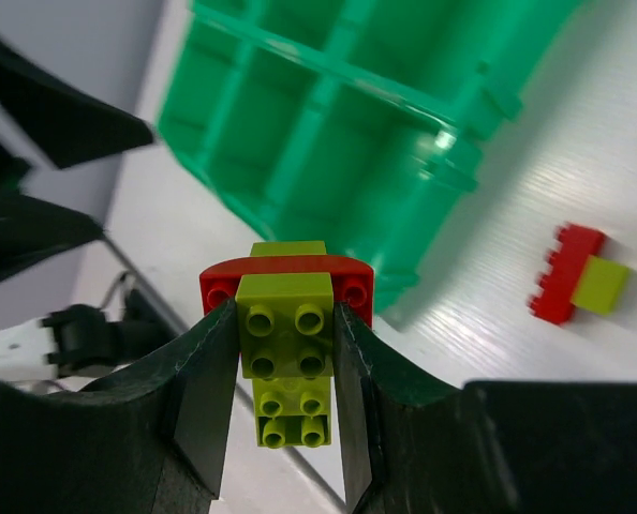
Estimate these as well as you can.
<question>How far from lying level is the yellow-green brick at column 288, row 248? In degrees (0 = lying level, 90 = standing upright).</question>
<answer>39°</answer>
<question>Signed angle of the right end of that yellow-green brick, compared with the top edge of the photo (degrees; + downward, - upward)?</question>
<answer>-2</answer>
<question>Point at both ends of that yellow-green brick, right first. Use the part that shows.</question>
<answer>column 326, row 247 and column 250, row 249</answer>
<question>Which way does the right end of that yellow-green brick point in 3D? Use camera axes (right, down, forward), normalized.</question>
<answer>x=1.00, y=-0.03, z=-0.01</answer>
